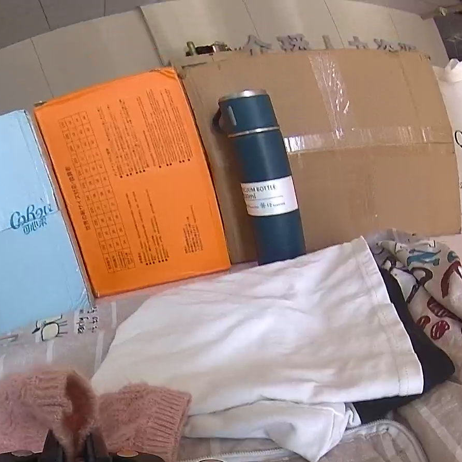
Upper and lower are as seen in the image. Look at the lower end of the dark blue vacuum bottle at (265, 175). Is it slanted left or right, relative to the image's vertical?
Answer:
Right
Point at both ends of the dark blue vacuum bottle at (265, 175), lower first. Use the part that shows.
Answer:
(283, 261) and (240, 91)
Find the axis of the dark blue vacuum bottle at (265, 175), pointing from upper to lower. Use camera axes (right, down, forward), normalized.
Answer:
(0.20, 0.96, 0.21)
